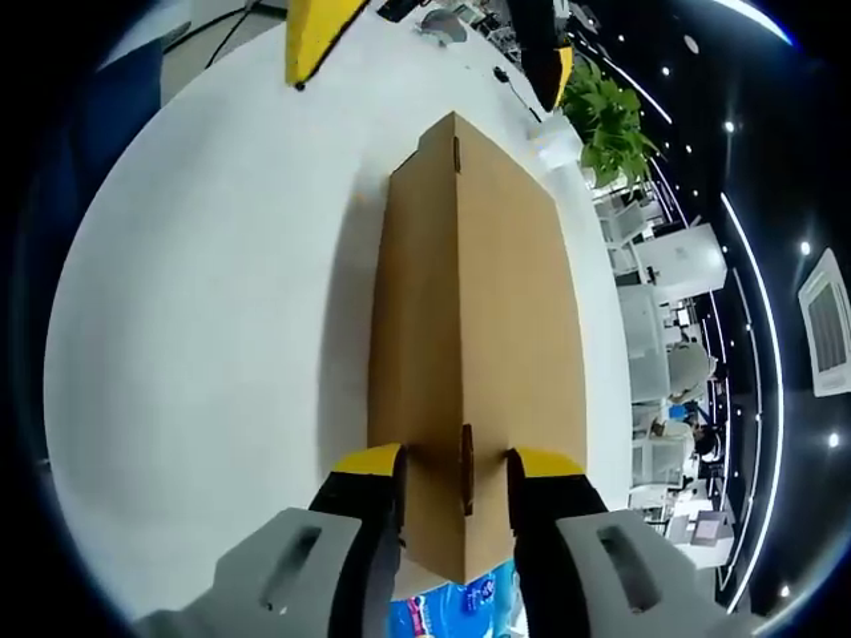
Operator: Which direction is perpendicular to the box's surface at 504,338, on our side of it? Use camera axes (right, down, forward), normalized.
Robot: [0.61, -0.24, -0.76]
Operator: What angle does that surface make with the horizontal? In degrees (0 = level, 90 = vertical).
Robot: 2 degrees
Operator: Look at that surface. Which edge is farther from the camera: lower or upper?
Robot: the upper edge
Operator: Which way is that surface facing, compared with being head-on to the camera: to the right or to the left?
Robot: to the right
